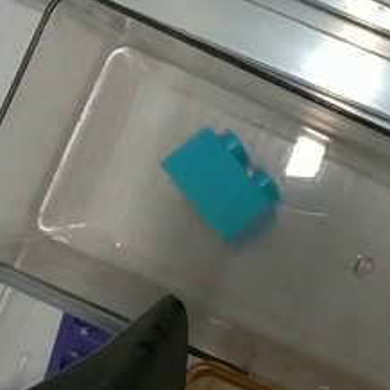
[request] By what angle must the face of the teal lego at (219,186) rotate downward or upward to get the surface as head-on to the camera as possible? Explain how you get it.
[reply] Normal (right, down, forward): x=-0.14, y=0.02, z=-0.99
Result: 0°
